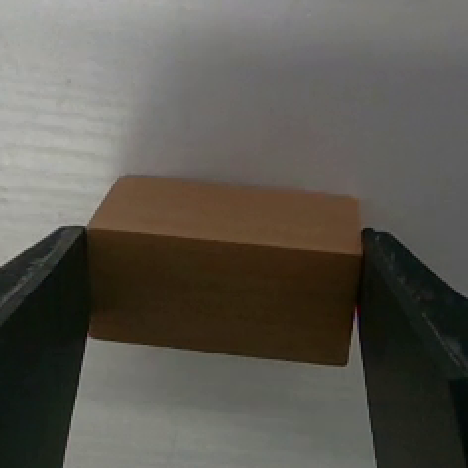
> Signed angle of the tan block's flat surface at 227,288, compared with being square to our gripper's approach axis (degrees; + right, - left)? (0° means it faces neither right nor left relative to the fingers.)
-5
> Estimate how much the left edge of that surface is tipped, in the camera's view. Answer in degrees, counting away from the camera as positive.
7
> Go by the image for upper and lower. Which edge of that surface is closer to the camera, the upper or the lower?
The upper edge
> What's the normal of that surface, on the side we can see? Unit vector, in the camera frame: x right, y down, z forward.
(-0.10, 0.41, -0.91)
